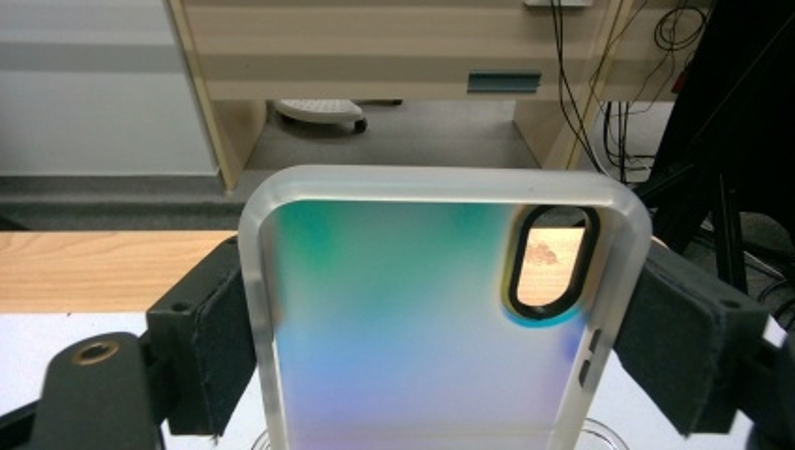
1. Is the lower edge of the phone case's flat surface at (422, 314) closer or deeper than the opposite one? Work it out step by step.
Normal (right, down, forward): (0.05, 0.44, -0.90)
Result: deeper
